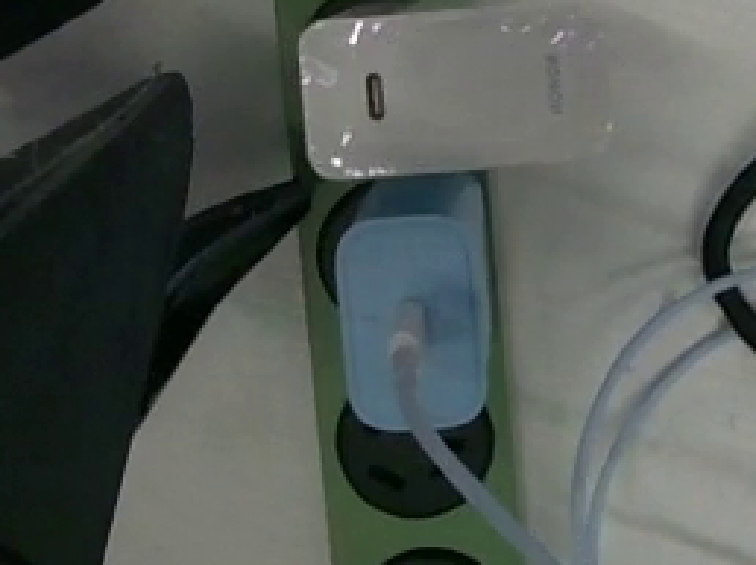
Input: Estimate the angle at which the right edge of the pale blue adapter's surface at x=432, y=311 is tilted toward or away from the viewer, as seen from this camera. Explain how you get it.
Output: Normal (right, down, forward): x=-0.14, y=0.31, z=-0.94
Result: toward by 6 deg
